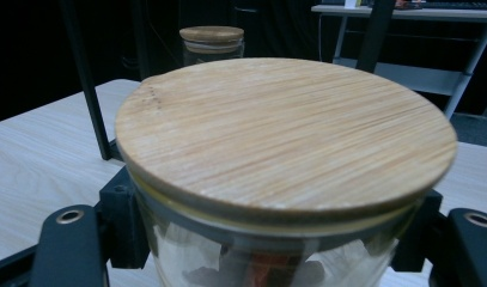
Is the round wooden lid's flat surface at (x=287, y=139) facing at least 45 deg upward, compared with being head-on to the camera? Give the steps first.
Normal (right, down, forward): [0.04, -0.81, -0.58]
Result: yep
